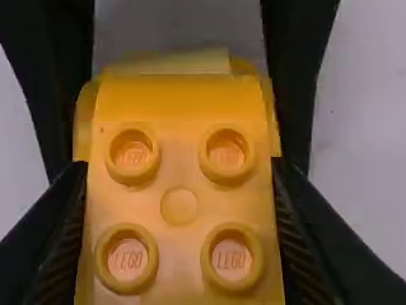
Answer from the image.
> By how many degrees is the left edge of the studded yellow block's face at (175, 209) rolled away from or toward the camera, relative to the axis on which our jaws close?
0°.
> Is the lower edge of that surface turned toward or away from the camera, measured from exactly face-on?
Toward.
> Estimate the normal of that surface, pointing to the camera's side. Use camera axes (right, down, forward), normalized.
x=0.02, y=-0.34, z=-0.94
